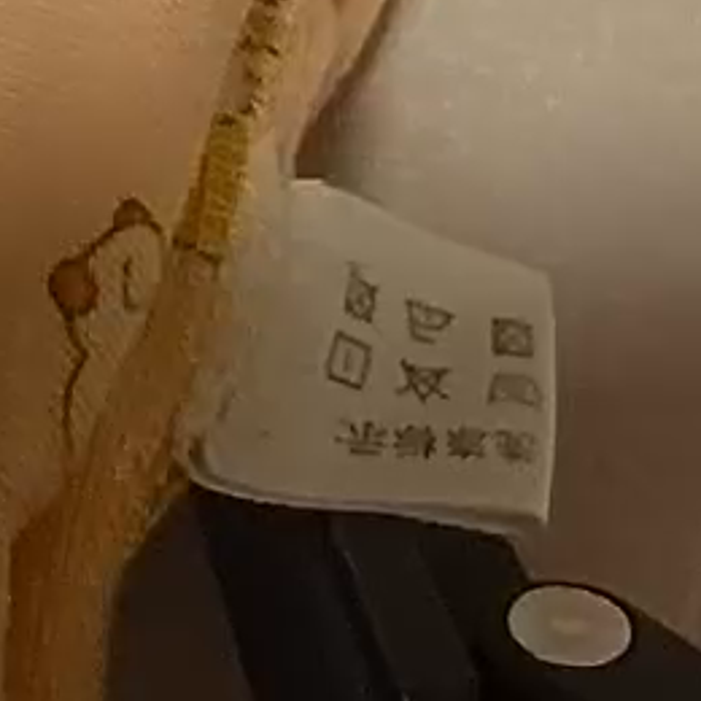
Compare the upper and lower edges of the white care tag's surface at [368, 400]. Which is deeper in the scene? Upper
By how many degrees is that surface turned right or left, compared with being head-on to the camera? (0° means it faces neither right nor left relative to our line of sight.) 38° right
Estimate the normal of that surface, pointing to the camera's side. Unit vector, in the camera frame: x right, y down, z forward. [0.56, -0.40, -0.73]
